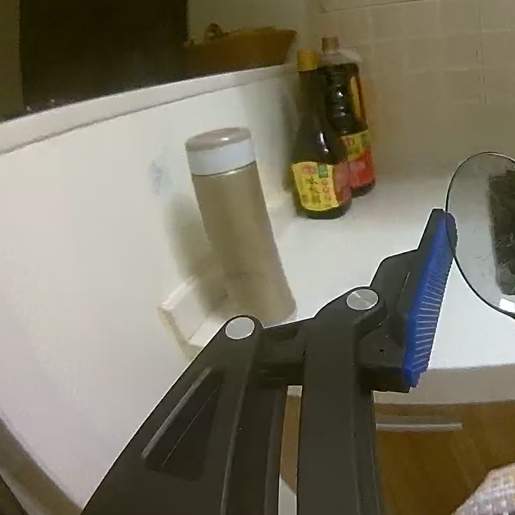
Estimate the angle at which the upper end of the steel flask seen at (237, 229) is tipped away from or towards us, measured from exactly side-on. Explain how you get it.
Ends: upper (212, 130); lower (274, 324)
Axis, lower to upper (right, down, forward): x=-0.29, y=-0.87, z=-0.40
Result: towards us by 21 degrees
